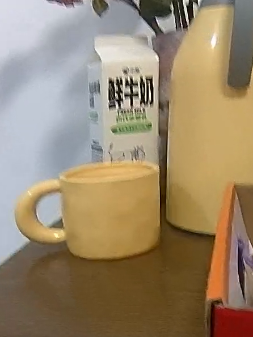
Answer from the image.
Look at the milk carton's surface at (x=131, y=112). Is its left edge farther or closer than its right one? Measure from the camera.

Closer

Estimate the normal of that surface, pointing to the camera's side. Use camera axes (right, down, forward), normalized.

[0.27, 0.12, -0.96]

